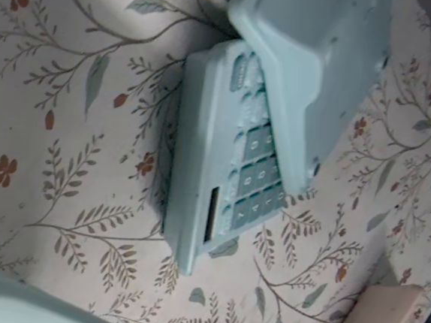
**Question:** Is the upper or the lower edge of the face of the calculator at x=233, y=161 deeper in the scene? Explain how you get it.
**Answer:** Normal (right, down, forward): x=0.87, y=0.19, z=-0.45
Result: the lower edge

